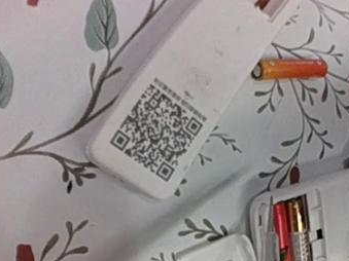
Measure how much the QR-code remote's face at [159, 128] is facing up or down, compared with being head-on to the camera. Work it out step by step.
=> Normal (right, down, forward): (0.37, -0.07, -0.93)
Result: up by 4°
